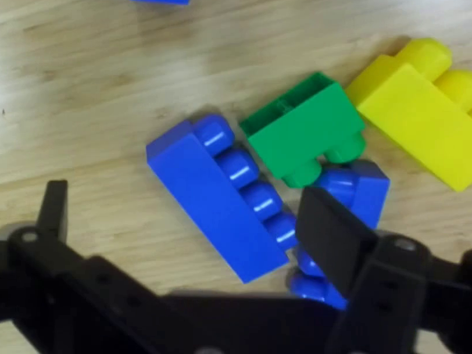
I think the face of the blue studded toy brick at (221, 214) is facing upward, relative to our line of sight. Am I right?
no
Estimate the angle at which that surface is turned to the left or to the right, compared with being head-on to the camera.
right by 6°
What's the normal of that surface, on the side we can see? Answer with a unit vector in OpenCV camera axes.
(0.12, 0.45, -0.88)
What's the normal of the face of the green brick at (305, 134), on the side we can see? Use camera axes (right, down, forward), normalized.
(0.12, 0.44, -0.89)
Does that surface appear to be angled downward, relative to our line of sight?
yes
